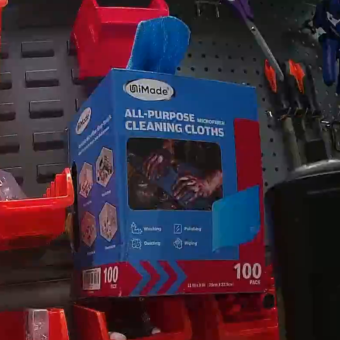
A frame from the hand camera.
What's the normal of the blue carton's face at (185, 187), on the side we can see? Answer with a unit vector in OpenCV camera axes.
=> (0.49, -0.25, -0.84)
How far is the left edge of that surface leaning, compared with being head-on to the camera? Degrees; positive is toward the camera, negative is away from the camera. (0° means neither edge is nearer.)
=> 32
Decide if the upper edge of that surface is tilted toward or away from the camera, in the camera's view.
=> Away.
